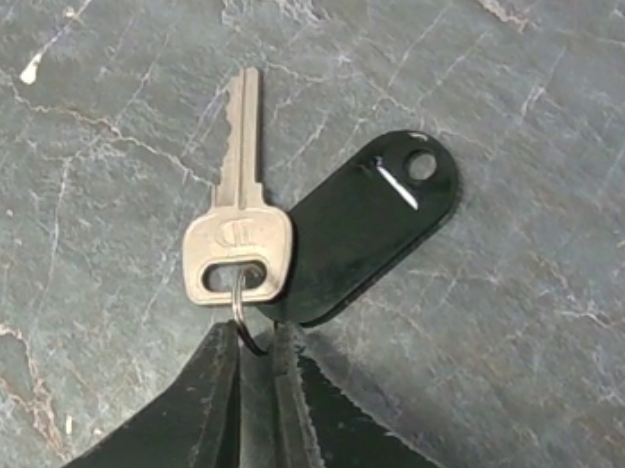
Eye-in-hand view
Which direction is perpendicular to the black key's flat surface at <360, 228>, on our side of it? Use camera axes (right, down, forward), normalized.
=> [-0.22, -0.25, -0.94]
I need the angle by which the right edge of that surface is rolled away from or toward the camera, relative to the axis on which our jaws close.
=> 16° toward
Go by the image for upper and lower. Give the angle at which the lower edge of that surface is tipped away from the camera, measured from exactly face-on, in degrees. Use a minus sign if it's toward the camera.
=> -15
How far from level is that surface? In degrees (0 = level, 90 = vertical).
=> 0°
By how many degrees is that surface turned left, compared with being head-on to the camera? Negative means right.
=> 10
